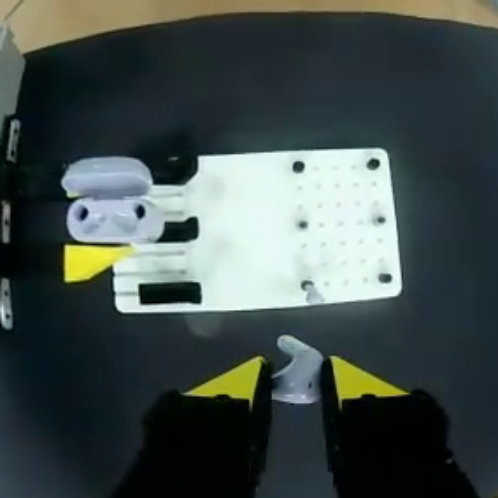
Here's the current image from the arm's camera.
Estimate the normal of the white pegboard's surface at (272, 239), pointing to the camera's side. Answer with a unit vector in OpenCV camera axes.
[-0.05, -0.07, -1.00]
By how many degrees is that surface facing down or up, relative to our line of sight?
Up by 5°.
